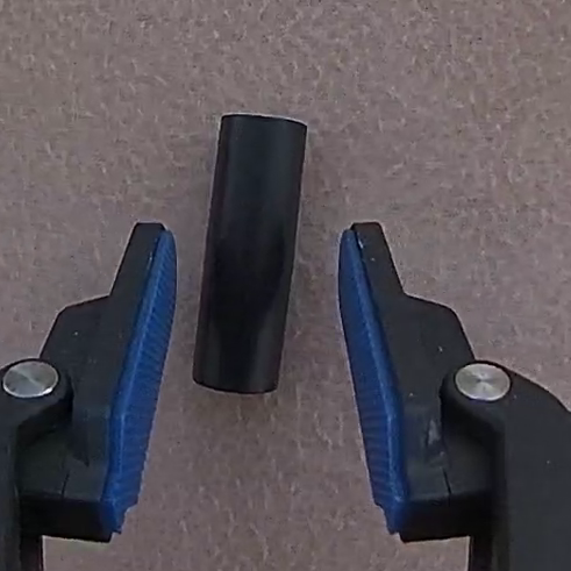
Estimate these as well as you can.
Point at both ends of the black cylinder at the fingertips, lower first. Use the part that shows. (x=239, y=393) and (x=259, y=115)
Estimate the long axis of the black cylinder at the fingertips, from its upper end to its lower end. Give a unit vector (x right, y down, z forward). x=-0.07, y=0.99, z=0.12
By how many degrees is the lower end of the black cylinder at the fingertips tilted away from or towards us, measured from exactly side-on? 5° away
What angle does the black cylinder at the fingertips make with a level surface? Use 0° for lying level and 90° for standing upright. 3°
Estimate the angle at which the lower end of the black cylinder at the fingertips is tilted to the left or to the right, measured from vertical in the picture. 4° left
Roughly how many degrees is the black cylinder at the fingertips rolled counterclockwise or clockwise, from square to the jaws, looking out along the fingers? 4° CW
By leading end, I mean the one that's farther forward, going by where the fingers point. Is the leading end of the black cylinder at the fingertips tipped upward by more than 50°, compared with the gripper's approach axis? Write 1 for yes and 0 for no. 1
